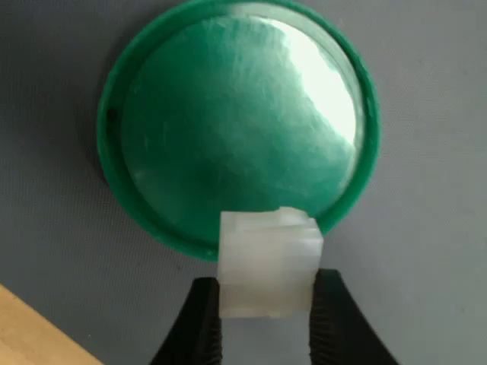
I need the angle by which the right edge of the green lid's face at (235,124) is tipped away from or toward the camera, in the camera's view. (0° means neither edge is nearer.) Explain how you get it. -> Normal (right, down, forward): [0.07, 0.42, -0.91]
Result: 3 deg away from the camera
